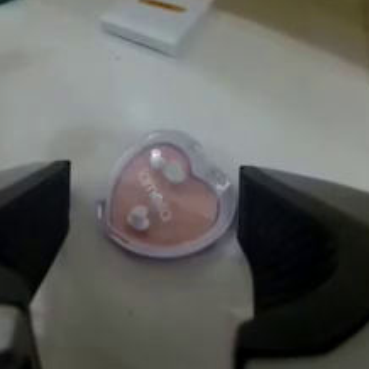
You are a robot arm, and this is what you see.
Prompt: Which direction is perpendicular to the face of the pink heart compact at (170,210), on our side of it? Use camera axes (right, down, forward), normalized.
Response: [0.06, -0.29, -0.95]

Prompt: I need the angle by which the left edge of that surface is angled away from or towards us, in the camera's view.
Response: Towards us by 1 degree.

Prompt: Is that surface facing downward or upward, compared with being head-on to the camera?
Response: Upward.

